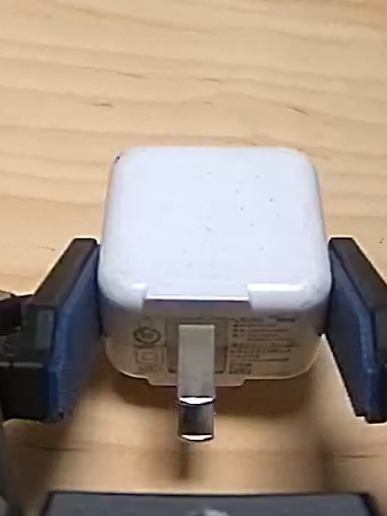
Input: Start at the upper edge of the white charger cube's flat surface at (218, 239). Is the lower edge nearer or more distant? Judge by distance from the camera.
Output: Nearer.
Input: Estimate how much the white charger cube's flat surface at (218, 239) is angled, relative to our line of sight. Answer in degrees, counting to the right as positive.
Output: 2
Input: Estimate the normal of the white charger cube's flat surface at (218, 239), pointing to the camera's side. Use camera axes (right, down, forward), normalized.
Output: [0.01, -0.62, -0.78]
